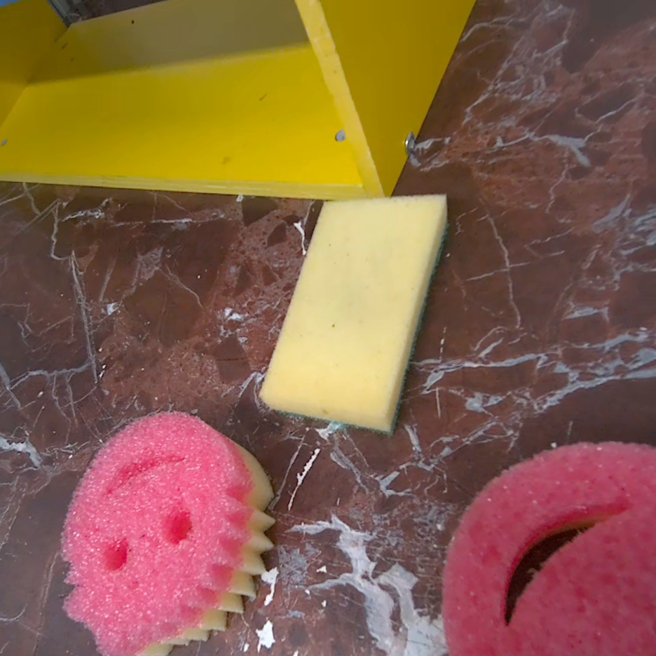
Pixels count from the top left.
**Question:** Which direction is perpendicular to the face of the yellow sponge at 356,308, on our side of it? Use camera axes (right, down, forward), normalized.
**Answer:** [-0.36, -0.50, -0.79]

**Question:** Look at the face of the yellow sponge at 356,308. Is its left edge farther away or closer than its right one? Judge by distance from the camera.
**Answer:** farther away

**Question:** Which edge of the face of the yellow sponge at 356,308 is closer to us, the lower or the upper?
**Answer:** the lower edge

